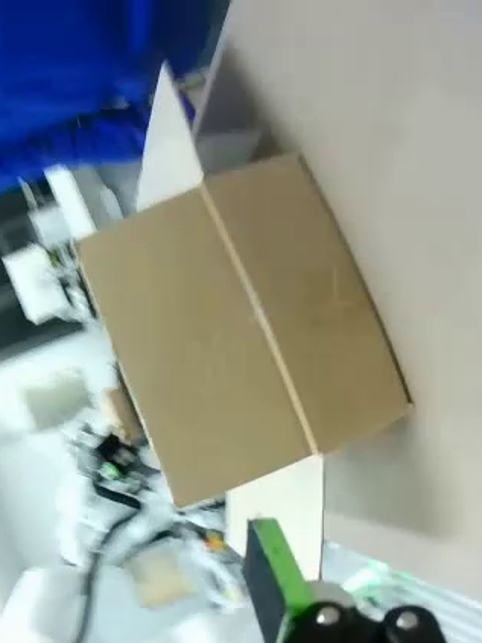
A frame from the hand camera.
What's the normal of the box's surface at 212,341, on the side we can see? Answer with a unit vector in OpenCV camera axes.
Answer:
(0.06, -0.10, -0.99)
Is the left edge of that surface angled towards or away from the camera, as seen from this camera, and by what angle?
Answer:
Towards the camera by 1 degree.
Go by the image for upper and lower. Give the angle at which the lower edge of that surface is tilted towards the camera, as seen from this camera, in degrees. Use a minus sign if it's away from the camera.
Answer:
3
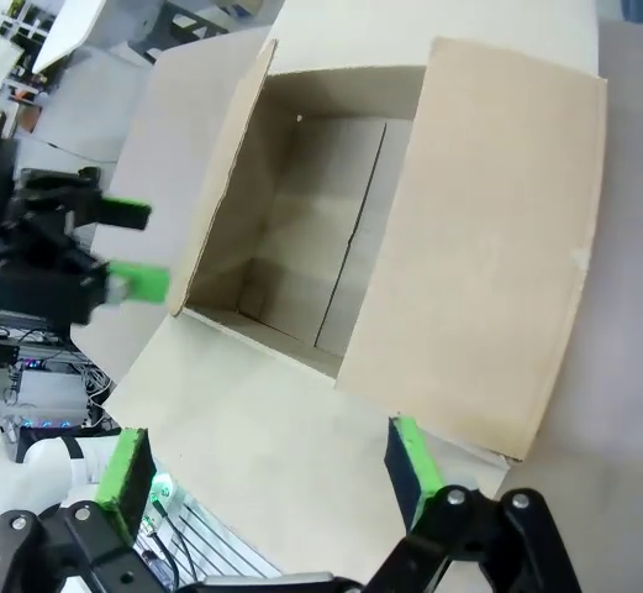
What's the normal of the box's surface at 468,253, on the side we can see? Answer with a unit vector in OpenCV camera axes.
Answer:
(-0.29, -0.08, -0.96)
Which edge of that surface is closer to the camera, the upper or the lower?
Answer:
The lower edge.
